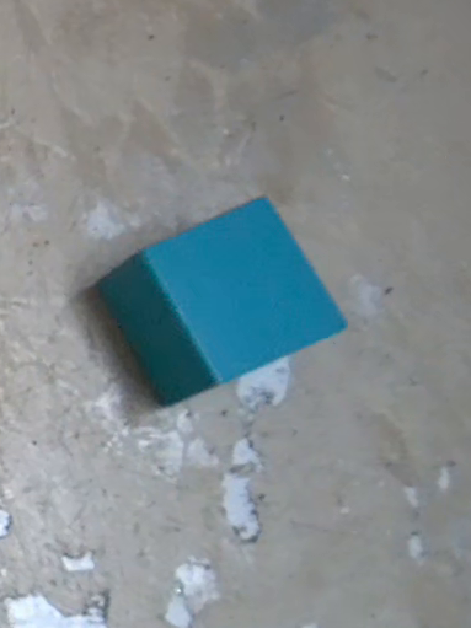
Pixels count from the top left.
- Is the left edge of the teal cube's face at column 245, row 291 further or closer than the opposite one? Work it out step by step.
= Normal (right, down, forward): x=0.56, y=-0.34, z=-0.75
Result: closer
